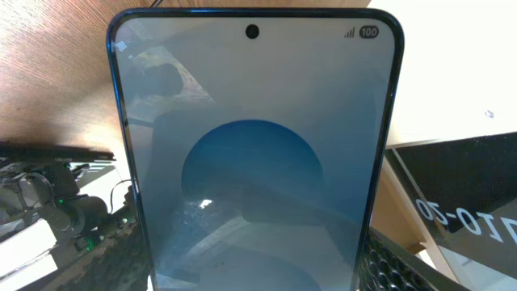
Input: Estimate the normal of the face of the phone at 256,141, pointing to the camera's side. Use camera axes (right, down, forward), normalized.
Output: (0.00, 0.32, -0.95)
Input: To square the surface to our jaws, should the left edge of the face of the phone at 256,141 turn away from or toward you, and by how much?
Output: 0°
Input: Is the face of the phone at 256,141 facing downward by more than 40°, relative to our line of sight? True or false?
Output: False
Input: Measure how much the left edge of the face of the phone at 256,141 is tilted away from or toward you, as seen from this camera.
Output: 0°
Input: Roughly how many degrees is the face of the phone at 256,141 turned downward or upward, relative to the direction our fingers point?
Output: 7° up
